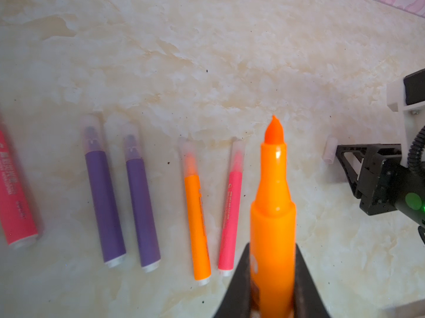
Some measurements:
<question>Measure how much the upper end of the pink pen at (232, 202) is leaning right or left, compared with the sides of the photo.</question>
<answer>Right by 6°.</answer>
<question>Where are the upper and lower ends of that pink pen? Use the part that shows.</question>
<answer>(239, 139) and (224, 276)</answer>
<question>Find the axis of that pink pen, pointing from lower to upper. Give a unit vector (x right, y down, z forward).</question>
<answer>[0.14, -0.95, 0.29]</answer>
